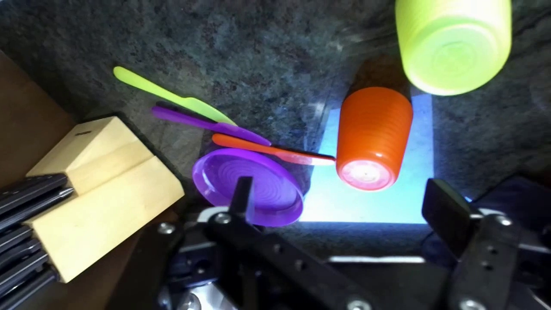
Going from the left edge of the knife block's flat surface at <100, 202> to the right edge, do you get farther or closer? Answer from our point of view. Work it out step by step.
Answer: Normal (right, down, forward): [0.84, -0.15, -0.52]
Result: Farther.
